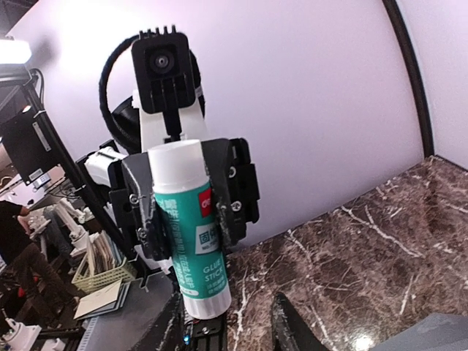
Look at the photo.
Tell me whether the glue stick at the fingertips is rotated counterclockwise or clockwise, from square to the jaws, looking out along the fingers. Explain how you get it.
Ends: upper 170,142; lower 213,317
Axis, lower to upper (right, down, forward): x=-0.16, y=-0.96, z=-0.24
Fingers: x=-0.02, y=-0.43, z=0.90
Result: CCW

